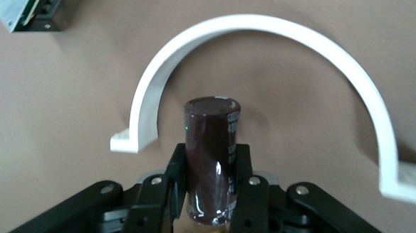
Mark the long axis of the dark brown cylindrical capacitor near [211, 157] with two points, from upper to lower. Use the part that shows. [210, 97] and [212, 225]
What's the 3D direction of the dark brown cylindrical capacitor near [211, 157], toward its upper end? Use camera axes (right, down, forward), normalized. [-0.02, -0.96, -0.29]
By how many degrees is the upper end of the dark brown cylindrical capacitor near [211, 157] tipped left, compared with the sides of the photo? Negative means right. 1
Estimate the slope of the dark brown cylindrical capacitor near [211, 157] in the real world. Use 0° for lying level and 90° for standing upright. 2 degrees.
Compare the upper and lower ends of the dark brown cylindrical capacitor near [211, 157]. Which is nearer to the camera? The upper end.
